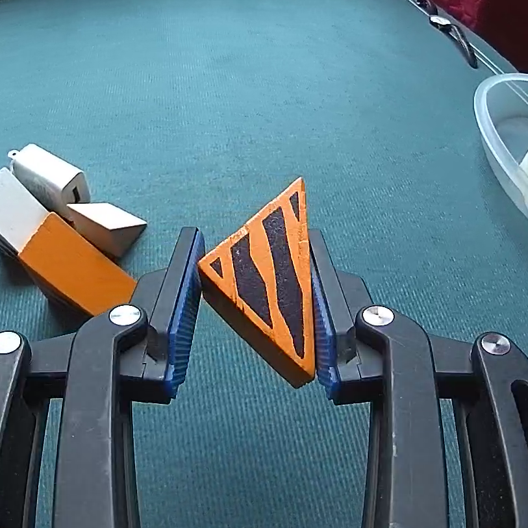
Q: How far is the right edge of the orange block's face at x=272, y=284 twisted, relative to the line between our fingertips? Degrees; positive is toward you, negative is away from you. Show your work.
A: Normal (right, down, forward): [0.15, -0.34, -0.93]
Line between the fingertips: [1.00, 0.00, 0.05]
Result: -6
